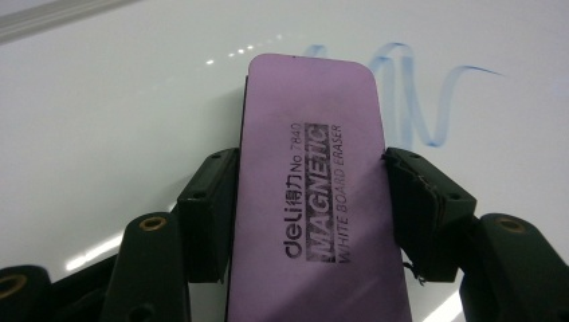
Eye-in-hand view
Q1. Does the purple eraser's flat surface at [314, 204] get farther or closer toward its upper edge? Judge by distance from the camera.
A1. Farther

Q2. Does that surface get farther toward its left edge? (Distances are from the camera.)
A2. No

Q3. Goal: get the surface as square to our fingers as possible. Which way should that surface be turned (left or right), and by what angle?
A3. Turn it 8° left

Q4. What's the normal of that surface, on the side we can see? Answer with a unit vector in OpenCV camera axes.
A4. (0.10, -0.40, -0.91)

